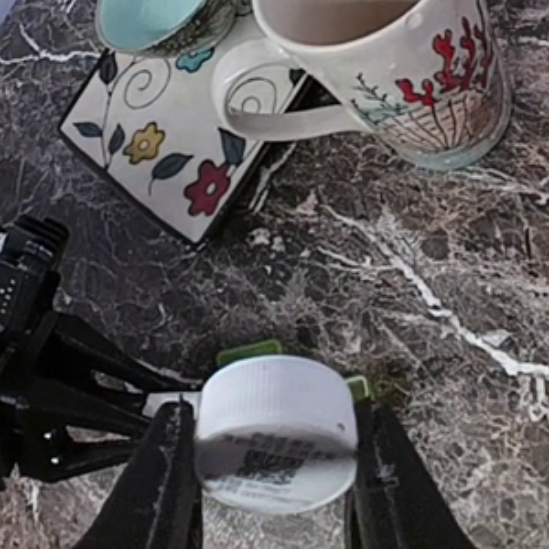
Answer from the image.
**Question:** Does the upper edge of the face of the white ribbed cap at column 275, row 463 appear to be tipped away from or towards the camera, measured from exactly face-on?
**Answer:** Towards

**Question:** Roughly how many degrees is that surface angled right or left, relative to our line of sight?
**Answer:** 2 deg right

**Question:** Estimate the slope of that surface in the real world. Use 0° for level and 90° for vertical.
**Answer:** 57 deg

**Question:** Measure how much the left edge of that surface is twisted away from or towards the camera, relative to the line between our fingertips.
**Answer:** 1 deg towards

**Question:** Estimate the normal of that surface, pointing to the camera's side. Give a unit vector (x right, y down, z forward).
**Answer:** [0.02, 0.56, -0.83]

